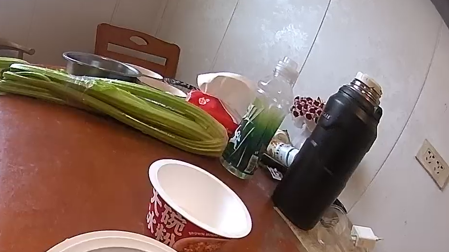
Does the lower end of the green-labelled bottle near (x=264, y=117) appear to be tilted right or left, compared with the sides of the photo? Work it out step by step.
Ends: lower (x=232, y=174); upper (x=291, y=59)
Result: left
